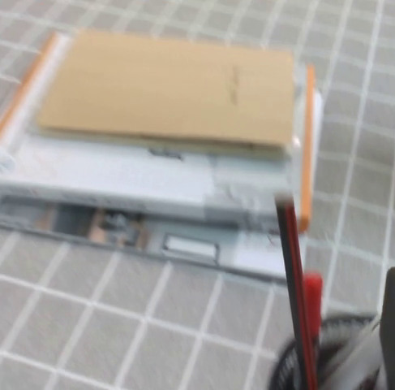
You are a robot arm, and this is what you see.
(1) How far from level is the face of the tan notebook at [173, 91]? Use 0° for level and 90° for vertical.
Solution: 0 degrees
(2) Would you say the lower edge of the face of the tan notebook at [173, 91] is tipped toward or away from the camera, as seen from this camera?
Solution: toward the camera
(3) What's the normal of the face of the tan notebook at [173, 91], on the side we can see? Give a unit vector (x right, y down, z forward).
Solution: [-0.02, -0.62, -0.78]
